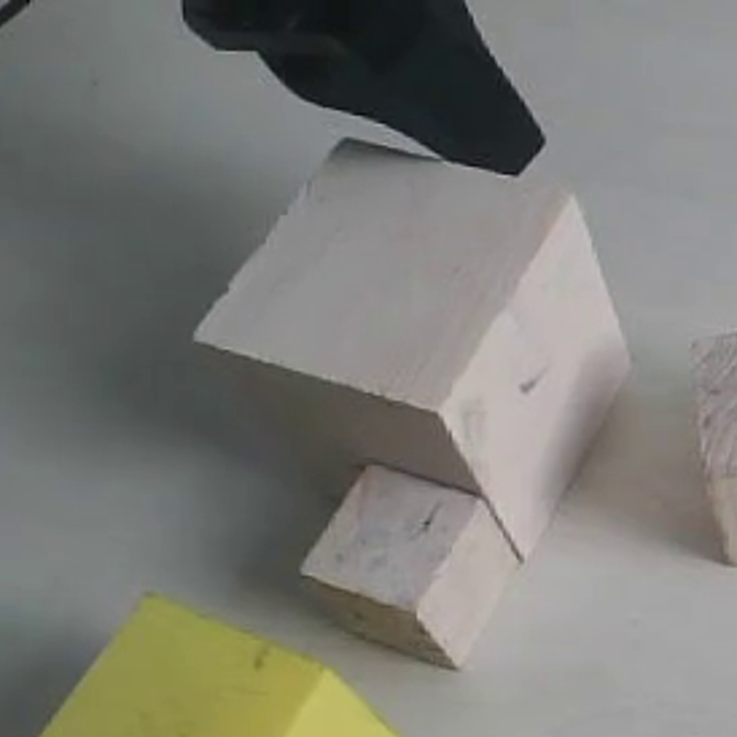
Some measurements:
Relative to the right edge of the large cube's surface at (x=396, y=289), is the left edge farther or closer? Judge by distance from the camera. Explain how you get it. Normal (right, down, forward): x=-0.33, y=-0.63, z=-0.70
Result: Farther.
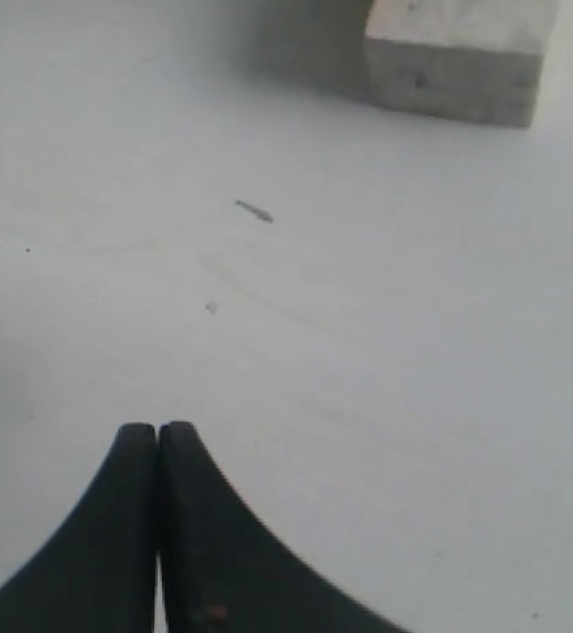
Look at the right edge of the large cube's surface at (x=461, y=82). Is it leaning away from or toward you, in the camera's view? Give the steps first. Normal (right, down, forward): x=-0.33, y=0.94, z=-0.07
Result: Toward.
